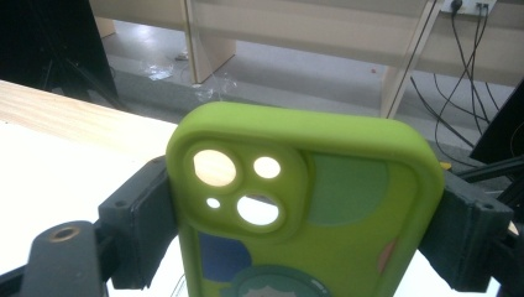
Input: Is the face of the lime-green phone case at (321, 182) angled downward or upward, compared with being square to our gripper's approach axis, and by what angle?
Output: downward by 6°
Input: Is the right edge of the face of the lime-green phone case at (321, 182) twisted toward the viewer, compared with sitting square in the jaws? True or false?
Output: true
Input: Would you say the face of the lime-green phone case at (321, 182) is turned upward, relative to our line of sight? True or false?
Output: false
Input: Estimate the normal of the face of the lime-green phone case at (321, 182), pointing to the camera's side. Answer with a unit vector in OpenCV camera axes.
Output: (-0.14, 0.40, -0.91)
